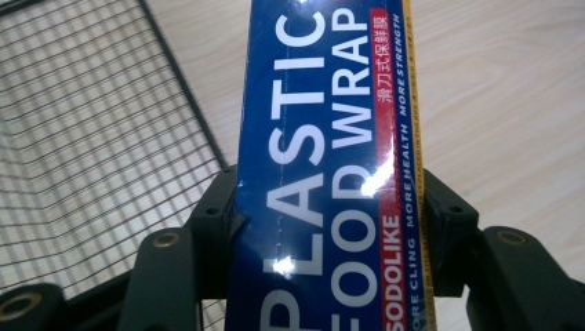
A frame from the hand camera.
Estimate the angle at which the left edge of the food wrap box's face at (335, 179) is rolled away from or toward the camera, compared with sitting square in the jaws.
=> 5 degrees away
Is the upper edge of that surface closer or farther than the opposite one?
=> farther
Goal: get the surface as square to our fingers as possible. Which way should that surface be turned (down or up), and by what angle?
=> turn it 32 degrees down
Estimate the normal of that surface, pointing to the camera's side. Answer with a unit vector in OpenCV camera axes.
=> x=-0.09, y=-0.25, z=-0.97
